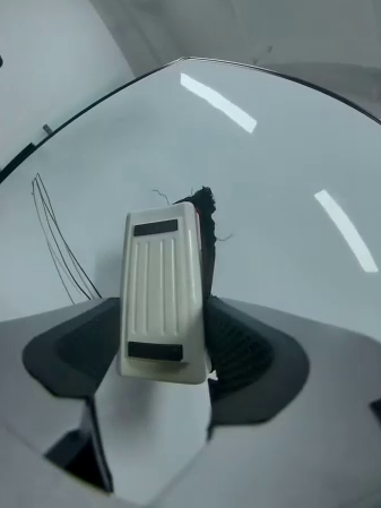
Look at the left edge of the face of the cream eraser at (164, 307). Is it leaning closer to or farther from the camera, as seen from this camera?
Farther from the camera.
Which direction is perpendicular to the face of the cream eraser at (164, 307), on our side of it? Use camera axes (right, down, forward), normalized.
[-0.12, -0.30, -0.95]
